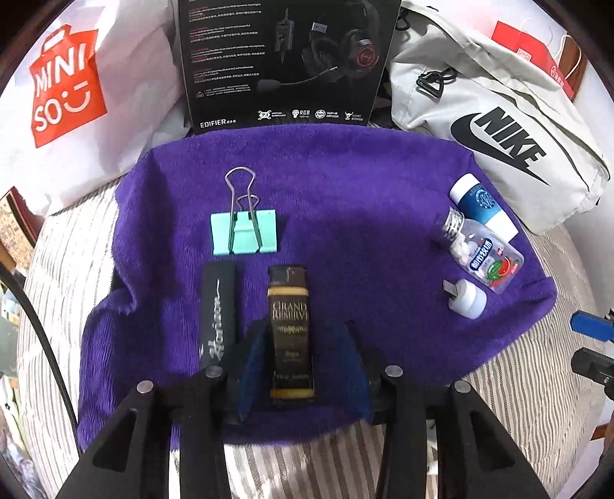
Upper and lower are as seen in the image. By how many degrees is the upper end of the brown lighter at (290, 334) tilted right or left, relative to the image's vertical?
left by 4°
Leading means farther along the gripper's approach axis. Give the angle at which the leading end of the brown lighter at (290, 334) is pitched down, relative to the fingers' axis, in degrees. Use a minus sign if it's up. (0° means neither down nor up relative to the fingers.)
-47
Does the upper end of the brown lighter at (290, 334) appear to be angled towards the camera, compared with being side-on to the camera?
nope
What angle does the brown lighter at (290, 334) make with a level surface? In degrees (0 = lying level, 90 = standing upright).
0°
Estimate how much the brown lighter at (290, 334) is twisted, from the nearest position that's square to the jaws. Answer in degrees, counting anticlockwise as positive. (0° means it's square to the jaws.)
6
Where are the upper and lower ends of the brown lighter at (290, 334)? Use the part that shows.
(286, 265) and (295, 403)
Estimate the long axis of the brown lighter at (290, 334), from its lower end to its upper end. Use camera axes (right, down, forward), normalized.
[-0.08, -0.85, 0.52]
